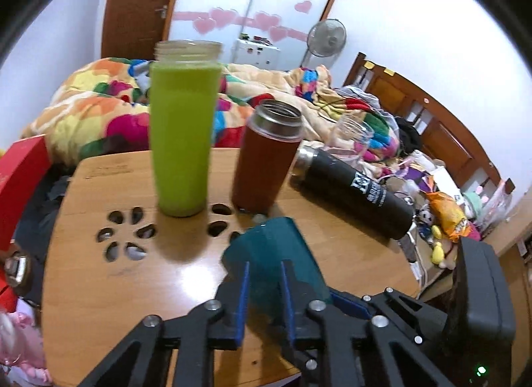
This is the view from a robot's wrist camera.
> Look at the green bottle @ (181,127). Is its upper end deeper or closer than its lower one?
Closer.
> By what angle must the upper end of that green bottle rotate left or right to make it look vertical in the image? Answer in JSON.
{"turn": "left", "degrees": 3}
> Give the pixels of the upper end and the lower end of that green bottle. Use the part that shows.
(191,40) and (183,216)
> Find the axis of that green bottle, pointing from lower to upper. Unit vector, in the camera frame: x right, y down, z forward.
[0.25, -0.71, -0.66]
